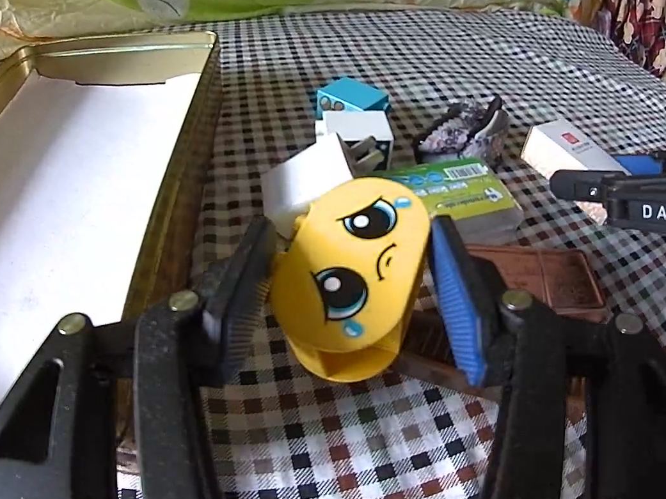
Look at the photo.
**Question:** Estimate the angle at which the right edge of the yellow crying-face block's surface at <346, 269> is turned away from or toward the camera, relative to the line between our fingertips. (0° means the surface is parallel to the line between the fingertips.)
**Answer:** toward by 4 degrees

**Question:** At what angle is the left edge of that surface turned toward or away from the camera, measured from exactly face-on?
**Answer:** away by 4 degrees

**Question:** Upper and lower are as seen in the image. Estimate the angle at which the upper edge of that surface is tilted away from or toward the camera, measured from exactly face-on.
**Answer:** away by 32 degrees

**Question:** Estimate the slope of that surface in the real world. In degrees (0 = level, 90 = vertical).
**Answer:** 9 degrees

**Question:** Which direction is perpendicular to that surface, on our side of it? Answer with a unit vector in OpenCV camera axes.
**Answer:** (-0.09, -0.57, -0.82)

